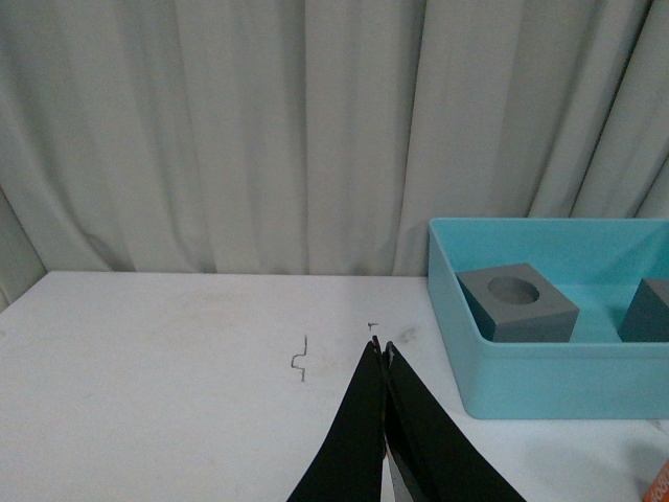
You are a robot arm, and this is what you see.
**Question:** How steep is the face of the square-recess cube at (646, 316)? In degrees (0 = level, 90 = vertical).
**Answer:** 89 degrees

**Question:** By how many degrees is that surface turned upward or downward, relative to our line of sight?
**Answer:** 2 degrees up

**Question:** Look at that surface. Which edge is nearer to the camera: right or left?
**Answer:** right

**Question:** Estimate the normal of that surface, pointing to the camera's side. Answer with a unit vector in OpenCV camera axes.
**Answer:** (-1.00, -0.04, 0.08)

